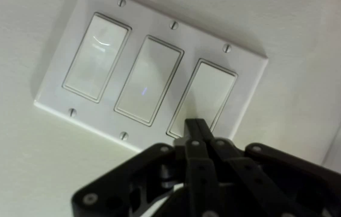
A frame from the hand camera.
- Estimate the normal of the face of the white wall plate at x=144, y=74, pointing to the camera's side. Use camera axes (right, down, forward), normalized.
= x=0.06, y=0.01, z=-1.00
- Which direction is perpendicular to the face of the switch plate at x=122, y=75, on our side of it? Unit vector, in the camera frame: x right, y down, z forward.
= x=0.07, y=0.01, z=-1.00
